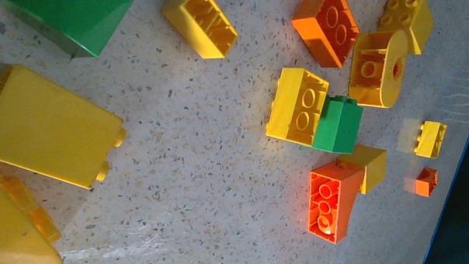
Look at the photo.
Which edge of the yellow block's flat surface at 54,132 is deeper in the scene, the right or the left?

Right

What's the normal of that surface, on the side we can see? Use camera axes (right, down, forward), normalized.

(0.63, 0.15, -0.76)

